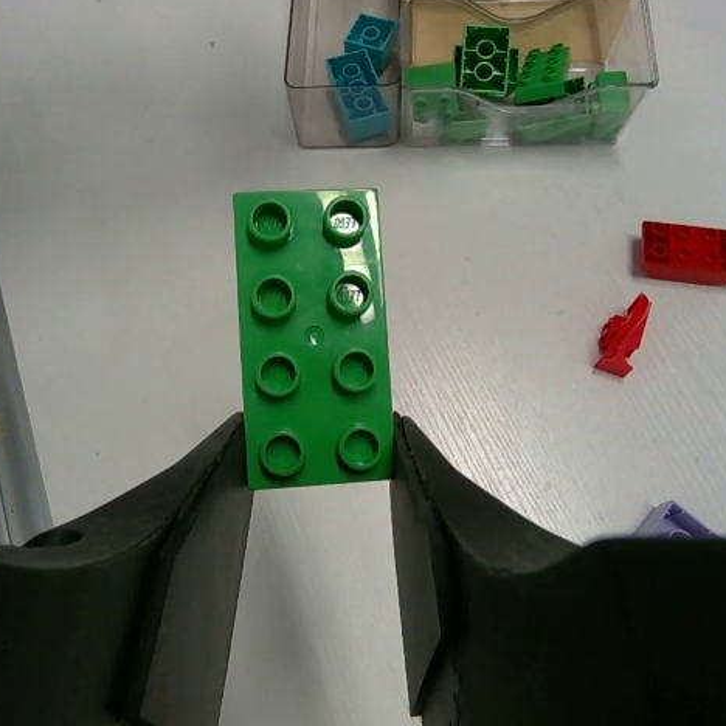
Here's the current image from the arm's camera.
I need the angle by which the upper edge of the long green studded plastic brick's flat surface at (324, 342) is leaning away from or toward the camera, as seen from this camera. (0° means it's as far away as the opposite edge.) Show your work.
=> Normal (right, down, forward): (0.09, -0.08, -0.99)
Result: 7° away from the camera
